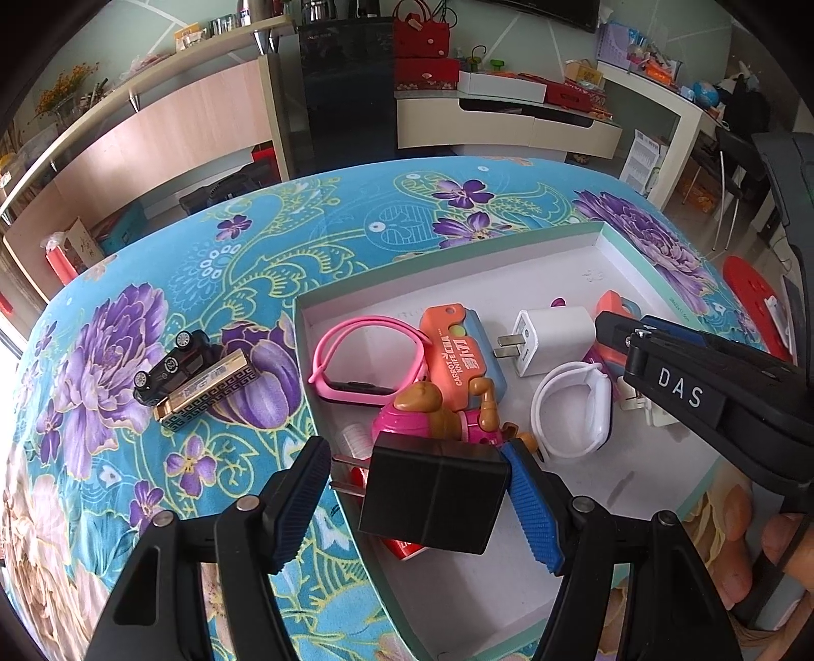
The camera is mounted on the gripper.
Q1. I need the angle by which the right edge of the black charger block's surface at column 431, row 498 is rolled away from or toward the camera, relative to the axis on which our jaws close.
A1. 2 deg toward the camera.

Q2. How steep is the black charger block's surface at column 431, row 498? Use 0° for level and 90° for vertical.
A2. 20 deg.

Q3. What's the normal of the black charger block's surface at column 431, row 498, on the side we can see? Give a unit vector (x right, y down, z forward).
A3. x=-0.04, y=-0.27, z=-0.96

